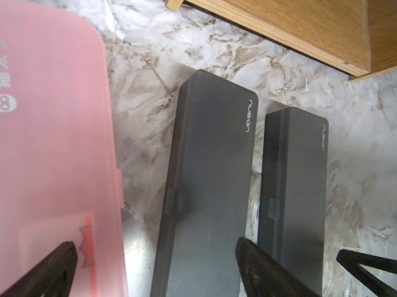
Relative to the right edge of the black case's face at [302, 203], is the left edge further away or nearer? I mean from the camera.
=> Nearer.
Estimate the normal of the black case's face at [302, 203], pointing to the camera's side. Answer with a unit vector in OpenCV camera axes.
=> x=0.55, y=-0.06, z=-0.83
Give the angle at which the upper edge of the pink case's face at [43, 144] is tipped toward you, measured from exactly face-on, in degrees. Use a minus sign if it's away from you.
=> -4
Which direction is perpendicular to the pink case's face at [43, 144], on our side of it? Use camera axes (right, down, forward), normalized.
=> x=0.60, y=-0.06, z=-0.80
